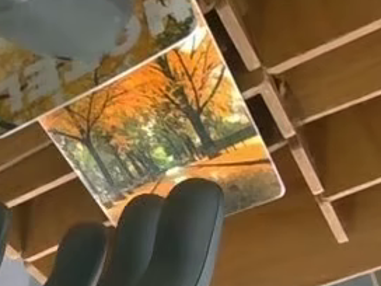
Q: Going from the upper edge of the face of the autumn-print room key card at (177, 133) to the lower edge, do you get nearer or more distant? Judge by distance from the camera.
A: more distant
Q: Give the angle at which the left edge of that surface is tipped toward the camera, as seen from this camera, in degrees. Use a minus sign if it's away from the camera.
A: 6
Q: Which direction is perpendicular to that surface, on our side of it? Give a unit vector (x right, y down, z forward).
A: (0.11, 0.49, -0.87)
